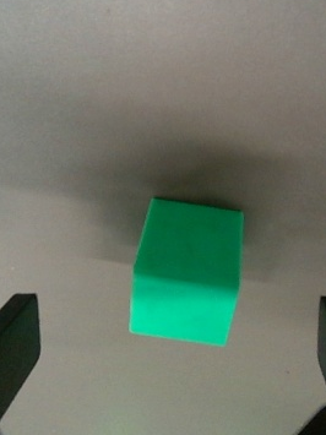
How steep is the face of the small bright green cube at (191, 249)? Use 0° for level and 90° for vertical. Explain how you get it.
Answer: Normal (right, down, forward): [0.04, -0.66, -0.75]
Up: [-0.18, 0.69, -0.70]
Result: 87 deg.
